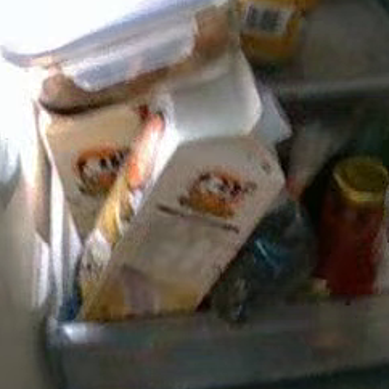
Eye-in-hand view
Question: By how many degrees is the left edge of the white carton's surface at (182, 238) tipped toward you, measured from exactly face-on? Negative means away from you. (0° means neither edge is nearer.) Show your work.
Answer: Normal (right, down, forward): (0.04, 0.66, -0.75)
Result: 2

